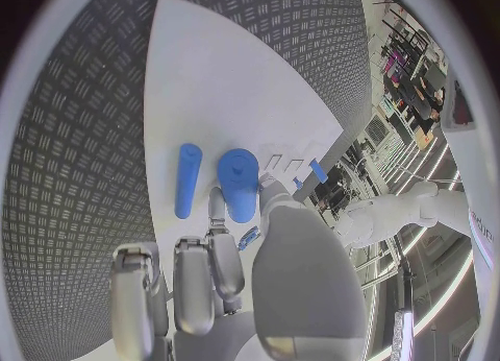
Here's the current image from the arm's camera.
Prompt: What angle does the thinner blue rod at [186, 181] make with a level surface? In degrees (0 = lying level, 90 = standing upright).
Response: 1 degree.

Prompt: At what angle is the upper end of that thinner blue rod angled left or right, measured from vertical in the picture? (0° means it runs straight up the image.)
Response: 7 degrees right.

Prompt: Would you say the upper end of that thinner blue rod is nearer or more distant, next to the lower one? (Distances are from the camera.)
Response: Nearer.

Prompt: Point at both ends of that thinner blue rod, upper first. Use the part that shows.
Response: [192, 144] and [182, 218]

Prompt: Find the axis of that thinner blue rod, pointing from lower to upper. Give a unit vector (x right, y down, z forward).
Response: x=0.42, y=-0.73, z=-0.54

